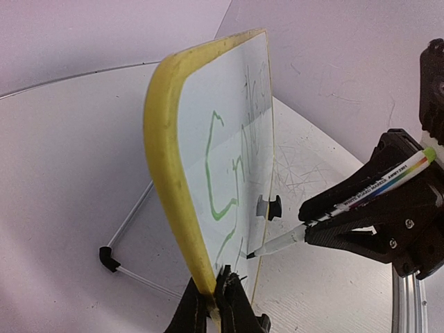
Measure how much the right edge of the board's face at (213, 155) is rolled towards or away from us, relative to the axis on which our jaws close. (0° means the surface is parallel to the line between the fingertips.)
Away by 73°
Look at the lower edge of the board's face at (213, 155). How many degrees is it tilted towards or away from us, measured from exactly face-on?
Towards by 2°
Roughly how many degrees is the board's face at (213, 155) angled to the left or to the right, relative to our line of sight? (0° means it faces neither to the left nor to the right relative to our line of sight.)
Right by 72°
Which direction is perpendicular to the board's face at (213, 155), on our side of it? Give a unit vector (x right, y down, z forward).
[0.96, 0.00, -0.28]
